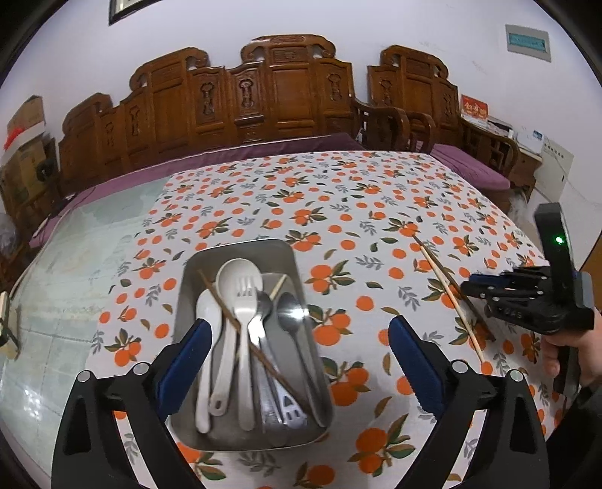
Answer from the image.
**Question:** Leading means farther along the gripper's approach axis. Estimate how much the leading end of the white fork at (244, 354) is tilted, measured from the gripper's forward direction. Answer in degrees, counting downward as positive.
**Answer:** -39

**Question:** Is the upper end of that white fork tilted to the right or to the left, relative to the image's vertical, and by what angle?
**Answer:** 0°.

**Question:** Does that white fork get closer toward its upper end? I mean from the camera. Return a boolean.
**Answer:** False

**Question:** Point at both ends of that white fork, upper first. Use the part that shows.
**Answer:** (246, 276) and (246, 430)

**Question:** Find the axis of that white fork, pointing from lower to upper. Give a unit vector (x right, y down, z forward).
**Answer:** [-0.08, -0.78, 0.62]

